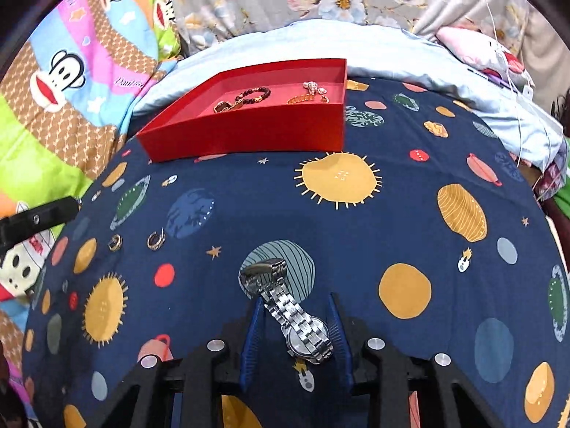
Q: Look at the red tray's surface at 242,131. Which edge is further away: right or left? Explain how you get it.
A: Normal (right, down, forward): x=-0.22, y=0.77, z=-0.59
Result: Left.
